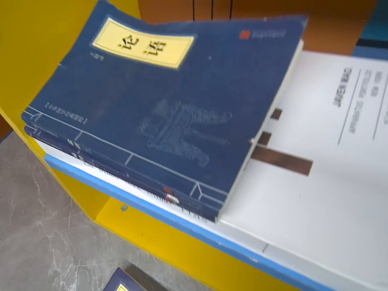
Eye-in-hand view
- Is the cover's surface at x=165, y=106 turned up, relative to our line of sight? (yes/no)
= Yes.
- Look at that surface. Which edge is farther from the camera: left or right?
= Left.
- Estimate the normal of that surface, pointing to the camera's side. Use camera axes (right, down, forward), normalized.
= [-0.13, -0.56, -0.82]
